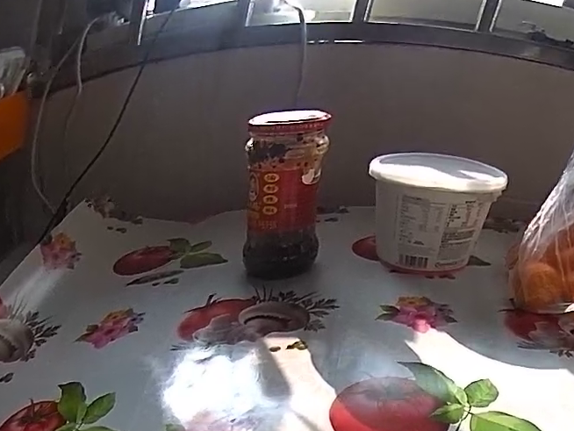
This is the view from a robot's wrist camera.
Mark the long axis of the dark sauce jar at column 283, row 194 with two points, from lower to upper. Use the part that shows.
column 280, row 279 and column 292, row 110
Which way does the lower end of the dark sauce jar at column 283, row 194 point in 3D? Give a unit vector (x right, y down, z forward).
(0.01, 0.95, 0.31)
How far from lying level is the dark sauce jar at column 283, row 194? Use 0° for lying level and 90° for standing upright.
89 deg
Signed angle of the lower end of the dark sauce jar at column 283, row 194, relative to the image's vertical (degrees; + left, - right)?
4
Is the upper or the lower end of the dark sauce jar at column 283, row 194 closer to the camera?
the upper end
